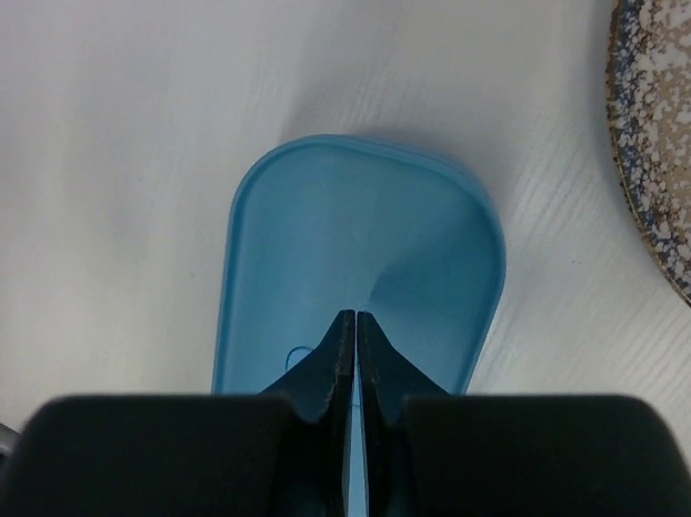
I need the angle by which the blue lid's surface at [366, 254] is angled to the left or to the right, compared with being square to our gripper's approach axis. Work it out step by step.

Normal (right, down, forward): [-0.31, 0.30, -0.90]
Fingers: [0.02, -0.75, 0.66]
Result: to the left by 18°

